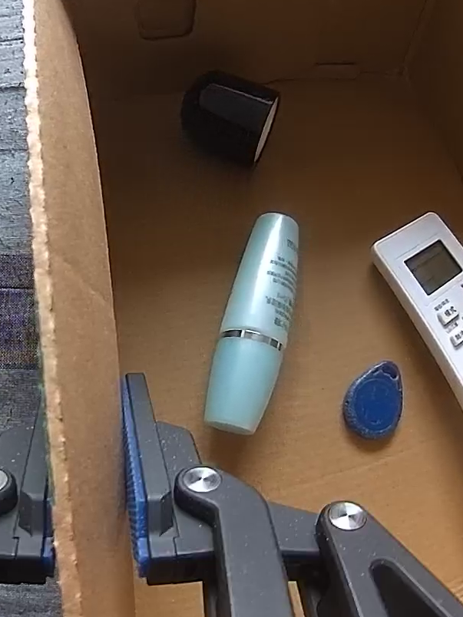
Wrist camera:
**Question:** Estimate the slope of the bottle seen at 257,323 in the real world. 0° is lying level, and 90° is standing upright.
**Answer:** 4°.

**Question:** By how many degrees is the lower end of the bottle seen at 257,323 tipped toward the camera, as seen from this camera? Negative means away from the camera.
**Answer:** 19

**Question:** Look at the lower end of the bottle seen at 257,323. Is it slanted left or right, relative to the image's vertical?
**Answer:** Left.

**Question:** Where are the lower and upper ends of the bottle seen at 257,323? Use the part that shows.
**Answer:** 228,431 and 279,213

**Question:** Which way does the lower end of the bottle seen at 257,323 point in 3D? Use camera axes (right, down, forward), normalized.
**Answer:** [-0.23, 0.92, -0.32]

